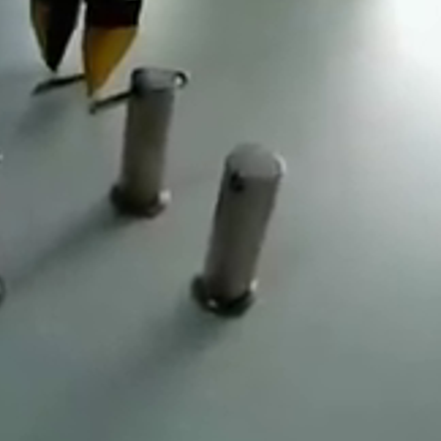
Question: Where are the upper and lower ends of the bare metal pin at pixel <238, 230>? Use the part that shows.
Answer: <258, 145> and <217, 314>

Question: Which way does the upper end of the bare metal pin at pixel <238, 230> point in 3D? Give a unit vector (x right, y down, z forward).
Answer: x=0.16, y=-0.76, z=-0.64

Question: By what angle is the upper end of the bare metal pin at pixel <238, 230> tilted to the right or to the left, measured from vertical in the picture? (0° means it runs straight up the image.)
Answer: 14 deg right

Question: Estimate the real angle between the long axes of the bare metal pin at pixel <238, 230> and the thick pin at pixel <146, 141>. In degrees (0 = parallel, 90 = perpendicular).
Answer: 2 deg

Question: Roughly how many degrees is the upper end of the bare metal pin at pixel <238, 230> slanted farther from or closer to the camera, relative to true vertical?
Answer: 0 deg

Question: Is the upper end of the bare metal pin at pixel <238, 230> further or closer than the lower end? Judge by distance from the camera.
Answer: closer

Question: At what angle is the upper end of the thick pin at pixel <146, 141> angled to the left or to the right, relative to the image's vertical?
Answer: 6 deg right

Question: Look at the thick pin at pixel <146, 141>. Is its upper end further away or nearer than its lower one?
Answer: nearer

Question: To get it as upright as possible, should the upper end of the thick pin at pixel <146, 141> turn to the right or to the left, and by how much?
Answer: turn it 1 deg right

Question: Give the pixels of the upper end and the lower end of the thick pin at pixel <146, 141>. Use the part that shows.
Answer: <154, 67> and <139, 215>

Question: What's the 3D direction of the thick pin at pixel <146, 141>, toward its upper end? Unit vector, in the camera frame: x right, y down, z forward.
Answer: x=0.15, y=-0.73, z=-0.66

